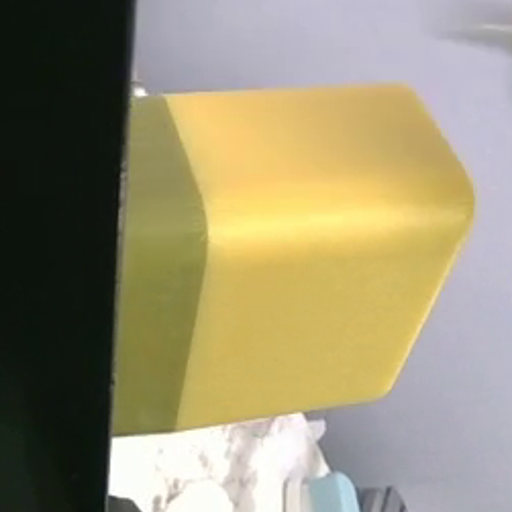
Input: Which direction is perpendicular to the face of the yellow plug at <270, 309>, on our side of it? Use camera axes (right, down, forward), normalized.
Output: [0.32, 0.65, -0.69]
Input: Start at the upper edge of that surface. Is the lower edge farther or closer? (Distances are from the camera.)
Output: farther
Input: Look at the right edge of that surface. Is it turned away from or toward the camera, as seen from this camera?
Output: away from the camera
